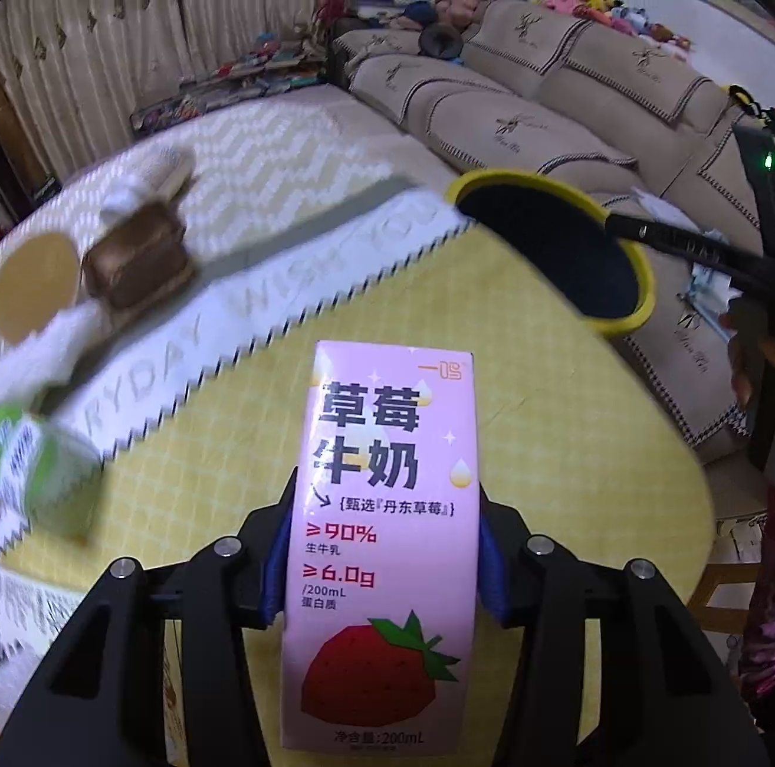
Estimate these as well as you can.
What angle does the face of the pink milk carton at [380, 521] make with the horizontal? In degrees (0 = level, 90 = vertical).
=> 1 degree
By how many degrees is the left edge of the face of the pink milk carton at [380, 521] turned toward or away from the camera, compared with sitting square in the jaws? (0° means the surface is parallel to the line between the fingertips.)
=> 2 degrees toward
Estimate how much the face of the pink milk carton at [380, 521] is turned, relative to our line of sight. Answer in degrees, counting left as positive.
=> -4
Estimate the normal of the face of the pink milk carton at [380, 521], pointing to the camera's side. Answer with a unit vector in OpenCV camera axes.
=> [0.08, -0.46, -0.88]
